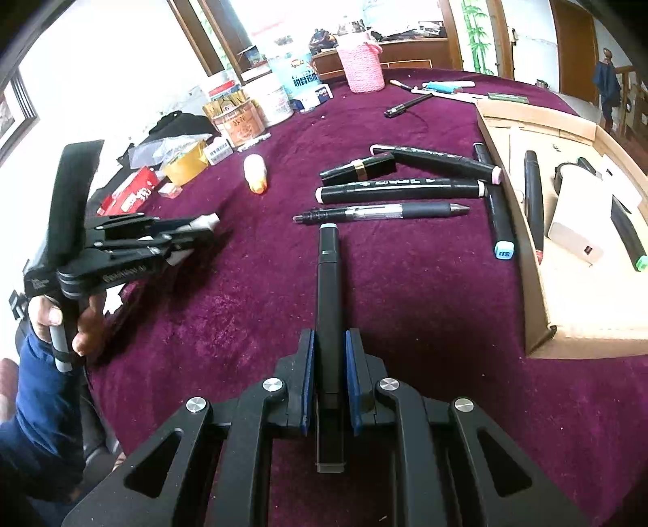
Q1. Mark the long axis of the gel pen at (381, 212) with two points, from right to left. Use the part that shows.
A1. (470, 210) and (293, 219)

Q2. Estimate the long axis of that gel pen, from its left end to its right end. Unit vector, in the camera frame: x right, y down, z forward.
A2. (0.93, -0.02, -0.36)

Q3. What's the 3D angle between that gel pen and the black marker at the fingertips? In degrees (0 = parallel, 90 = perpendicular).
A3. 79 degrees

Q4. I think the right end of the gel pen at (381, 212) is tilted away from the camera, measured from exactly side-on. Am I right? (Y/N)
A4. N

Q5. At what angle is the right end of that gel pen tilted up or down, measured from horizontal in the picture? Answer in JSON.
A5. {"direction": "up", "degrees": 3}

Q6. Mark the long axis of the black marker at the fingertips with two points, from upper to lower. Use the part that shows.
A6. (330, 224) and (330, 472)

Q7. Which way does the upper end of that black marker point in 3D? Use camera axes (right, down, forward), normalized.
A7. (0.01, -0.79, 0.62)

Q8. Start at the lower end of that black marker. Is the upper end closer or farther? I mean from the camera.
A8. farther

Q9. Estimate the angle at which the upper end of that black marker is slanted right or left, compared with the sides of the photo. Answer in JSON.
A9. {"direction": "none", "degrees": 0}

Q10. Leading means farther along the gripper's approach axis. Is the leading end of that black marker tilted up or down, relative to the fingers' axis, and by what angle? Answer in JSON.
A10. {"direction": "up", "degrees": 39}

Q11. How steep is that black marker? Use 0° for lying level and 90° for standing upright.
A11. 0 degrees

